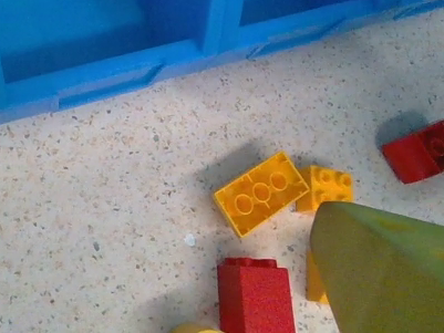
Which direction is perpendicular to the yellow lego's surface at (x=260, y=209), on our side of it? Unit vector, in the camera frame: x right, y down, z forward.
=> x=0.43, y=-0.24, z=-0.87
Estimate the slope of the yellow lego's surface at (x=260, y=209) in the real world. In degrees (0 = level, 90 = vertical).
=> 2°.
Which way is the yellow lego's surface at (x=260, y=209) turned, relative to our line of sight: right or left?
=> Right.
